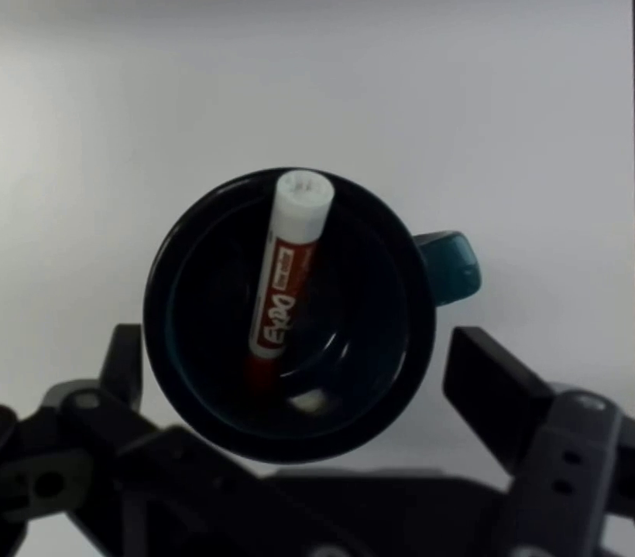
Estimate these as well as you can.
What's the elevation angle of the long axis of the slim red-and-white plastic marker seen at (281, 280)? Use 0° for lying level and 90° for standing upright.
45 deg.

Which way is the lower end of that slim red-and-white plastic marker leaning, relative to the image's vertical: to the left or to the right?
To the left.

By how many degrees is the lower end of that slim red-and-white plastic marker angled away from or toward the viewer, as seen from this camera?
47 deg away from the viewer.

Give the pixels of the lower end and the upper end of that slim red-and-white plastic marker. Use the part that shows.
(255, 389) and (308, 170)

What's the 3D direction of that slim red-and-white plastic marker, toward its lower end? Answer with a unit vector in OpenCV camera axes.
[-0.20, 0.69, 0.69]

